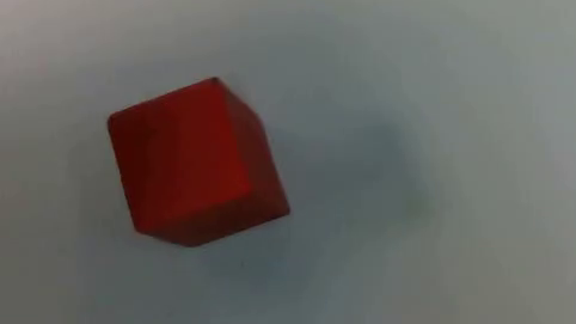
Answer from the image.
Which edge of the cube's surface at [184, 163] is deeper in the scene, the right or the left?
the left edge
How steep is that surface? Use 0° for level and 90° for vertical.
1°
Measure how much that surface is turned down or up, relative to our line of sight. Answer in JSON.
{"direction": "up", "degrees": 21}
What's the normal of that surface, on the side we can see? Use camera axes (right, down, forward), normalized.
x=-0.30, y=-0.32, z=-0.90
